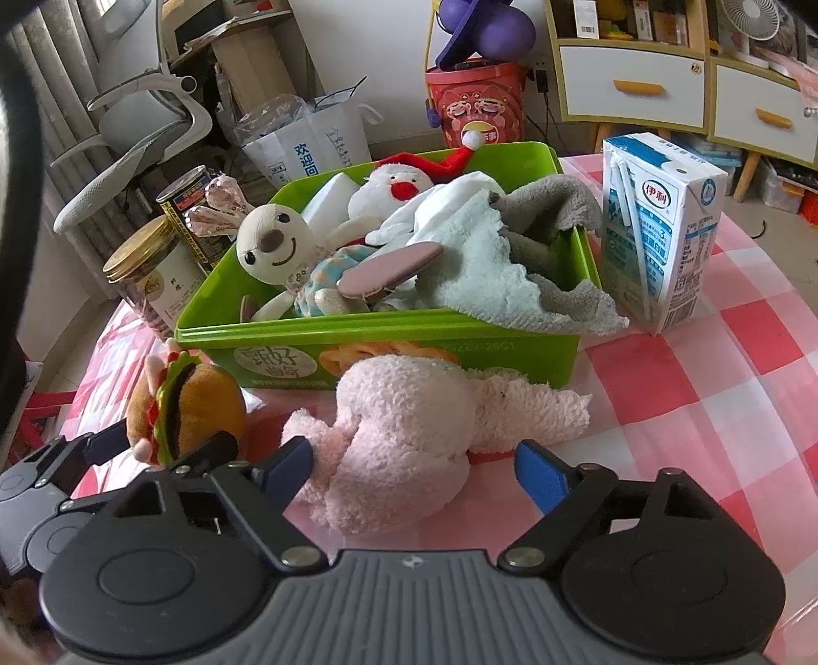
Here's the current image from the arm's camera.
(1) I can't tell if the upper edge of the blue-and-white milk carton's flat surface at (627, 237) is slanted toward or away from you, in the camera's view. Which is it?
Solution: toward me
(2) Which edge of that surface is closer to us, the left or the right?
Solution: the right edge
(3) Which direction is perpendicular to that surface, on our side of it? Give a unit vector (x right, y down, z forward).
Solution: (-0.92, 0.39, -0.05)
